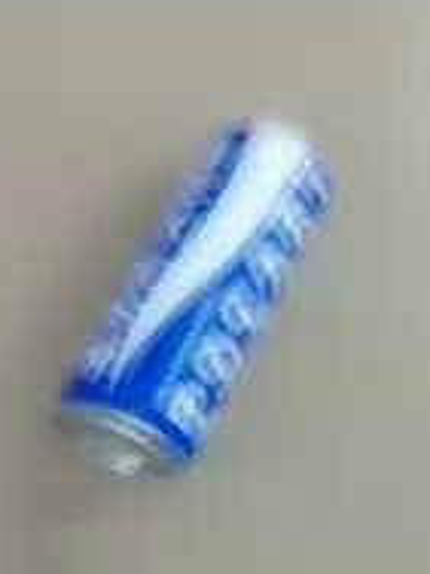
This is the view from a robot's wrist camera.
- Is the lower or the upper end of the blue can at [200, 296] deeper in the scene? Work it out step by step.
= Ends: lower [110, 469]; upper [292, 126]
Axis, upper to lower (right, down, forward): [-0.41, 0.80, -0.43]
Result: upper
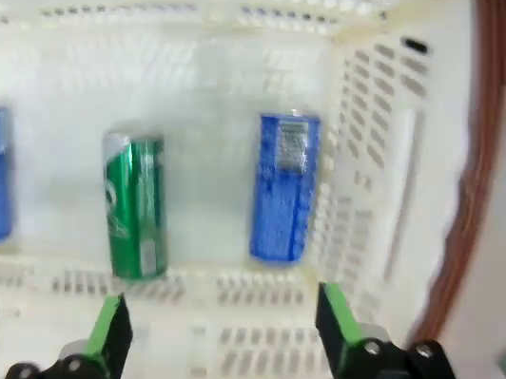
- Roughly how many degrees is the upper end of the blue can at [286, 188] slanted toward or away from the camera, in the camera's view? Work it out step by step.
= Ends: upper [293, 113]; lower [276, 263]
Axis, lower to upper (right, down, forward): [0.09, -0.98, -0.19]
Result: toward by 11°
